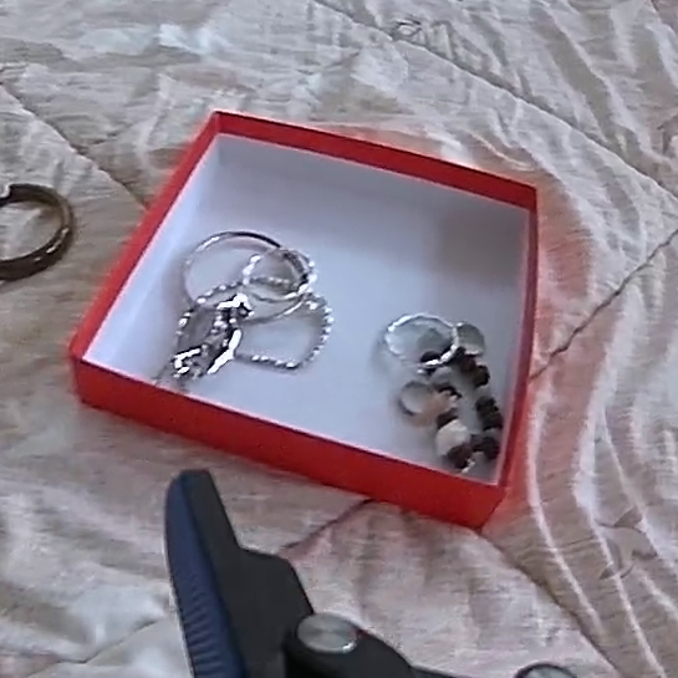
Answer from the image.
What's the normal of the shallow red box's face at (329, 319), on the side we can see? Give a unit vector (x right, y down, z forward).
[0.14, -0.62, -0.78]
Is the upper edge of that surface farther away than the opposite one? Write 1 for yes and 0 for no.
1
